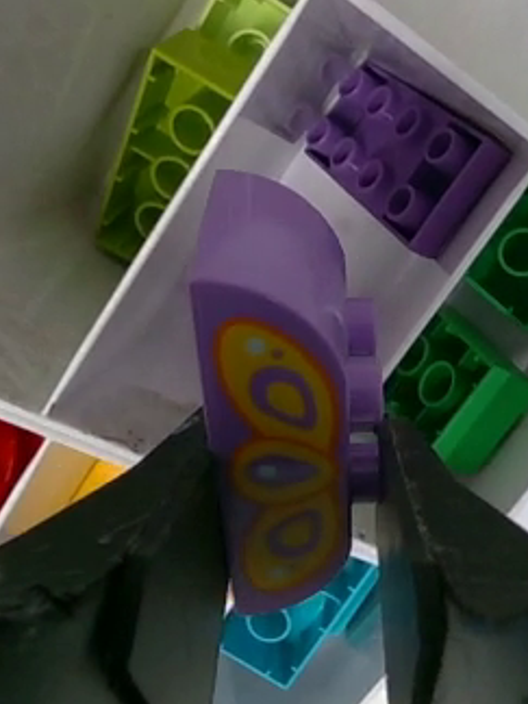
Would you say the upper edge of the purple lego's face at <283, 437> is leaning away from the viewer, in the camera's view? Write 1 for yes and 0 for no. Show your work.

Normal (right, down, forward): (0.03, 0.56, -0.83)
Result: 0

